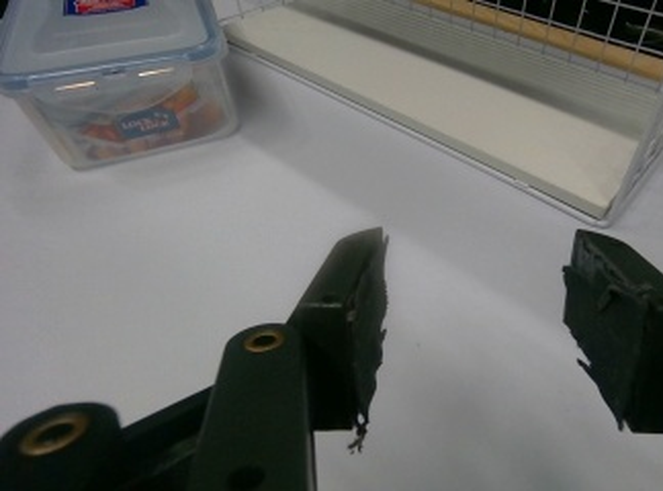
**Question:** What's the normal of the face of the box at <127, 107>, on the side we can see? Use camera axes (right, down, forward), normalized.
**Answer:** [0.30, 0.76, -0.58]

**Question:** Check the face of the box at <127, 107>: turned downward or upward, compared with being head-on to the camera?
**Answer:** downward

